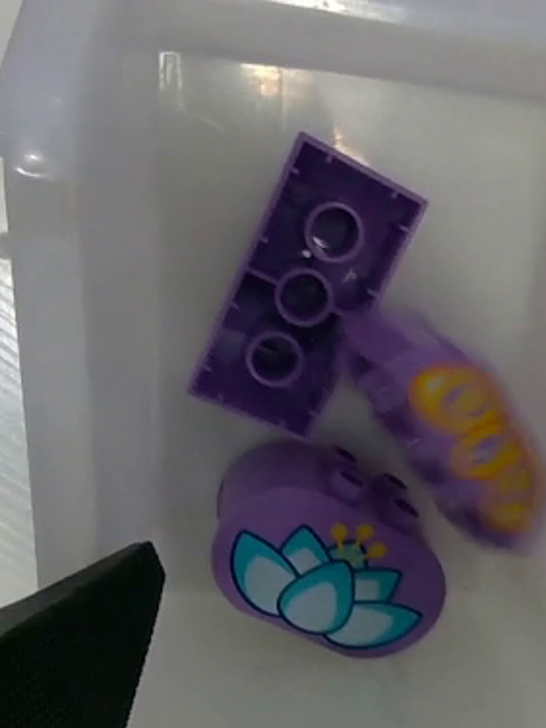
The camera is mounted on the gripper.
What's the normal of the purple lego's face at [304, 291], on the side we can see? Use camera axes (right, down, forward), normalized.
[-0.06, 0.25, -0.97]
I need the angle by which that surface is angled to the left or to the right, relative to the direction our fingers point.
Right by 8°
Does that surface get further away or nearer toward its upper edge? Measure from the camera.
Nearer
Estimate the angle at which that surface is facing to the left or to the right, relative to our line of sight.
Left by 1°
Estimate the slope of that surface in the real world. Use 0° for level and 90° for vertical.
3°
